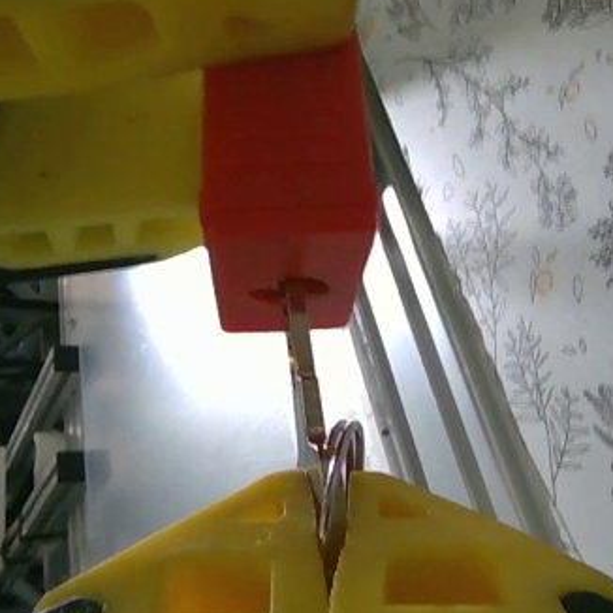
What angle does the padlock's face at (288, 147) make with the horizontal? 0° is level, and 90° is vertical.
61°
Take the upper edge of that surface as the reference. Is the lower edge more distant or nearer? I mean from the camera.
nearer
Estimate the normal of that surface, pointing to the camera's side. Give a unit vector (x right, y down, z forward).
x=0.01, y=-0.35, z=-0.94
